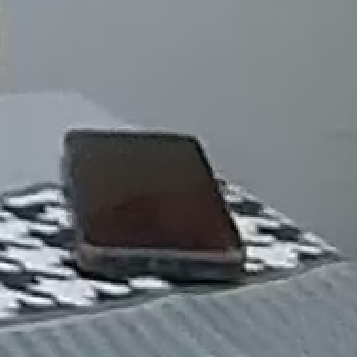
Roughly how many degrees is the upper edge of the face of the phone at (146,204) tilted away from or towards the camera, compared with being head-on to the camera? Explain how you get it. Normal (right, down, forward): x=0.10, y=-0.93, z=-0.35
Result: Away by 68°
